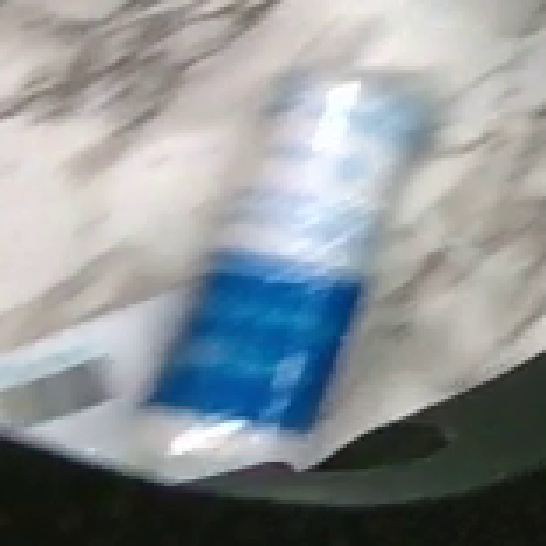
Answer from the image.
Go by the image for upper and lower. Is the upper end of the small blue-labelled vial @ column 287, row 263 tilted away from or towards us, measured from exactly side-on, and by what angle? Away by 9°
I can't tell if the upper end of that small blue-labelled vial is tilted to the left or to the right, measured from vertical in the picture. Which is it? Right
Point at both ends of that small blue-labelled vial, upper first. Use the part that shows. column 355, row 61 and column 213, row 483
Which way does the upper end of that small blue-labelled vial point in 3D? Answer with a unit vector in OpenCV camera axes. [0.25, -0.96, 0.15]
